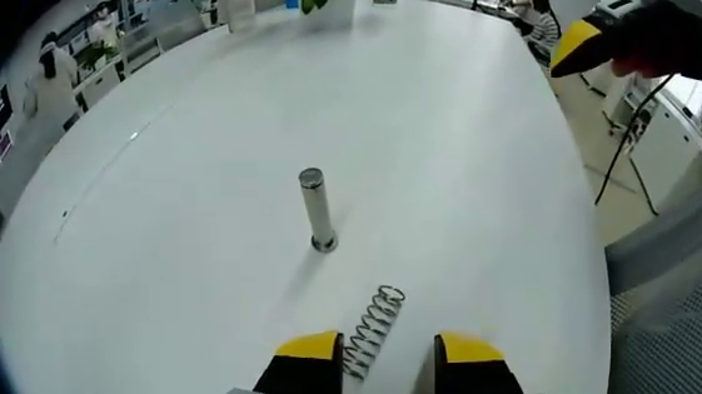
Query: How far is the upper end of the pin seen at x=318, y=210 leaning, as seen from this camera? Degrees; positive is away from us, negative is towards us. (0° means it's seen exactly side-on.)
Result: -52
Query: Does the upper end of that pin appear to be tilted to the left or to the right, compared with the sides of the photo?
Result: Left
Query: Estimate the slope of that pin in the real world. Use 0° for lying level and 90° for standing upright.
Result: 90°
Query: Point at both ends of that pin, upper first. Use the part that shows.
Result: x=309, y=168 and x=328, y=252
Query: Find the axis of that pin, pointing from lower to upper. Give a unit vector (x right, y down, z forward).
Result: [-0.04, -0.66, -0.75]
